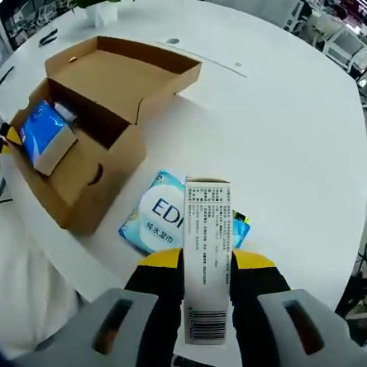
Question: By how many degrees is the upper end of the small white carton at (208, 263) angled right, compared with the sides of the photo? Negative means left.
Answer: 1

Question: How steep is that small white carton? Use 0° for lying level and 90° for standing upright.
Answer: 8 degrees

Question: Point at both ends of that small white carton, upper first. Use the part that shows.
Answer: (209, 178) and (206, 345)

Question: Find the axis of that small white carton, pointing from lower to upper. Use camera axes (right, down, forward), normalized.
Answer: [0.03, -0.99, 0.14]

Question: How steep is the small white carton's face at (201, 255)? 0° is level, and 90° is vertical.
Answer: 9 degrees

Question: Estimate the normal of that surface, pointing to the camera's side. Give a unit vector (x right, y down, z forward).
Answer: [-0.08, -0.15, -0.99]

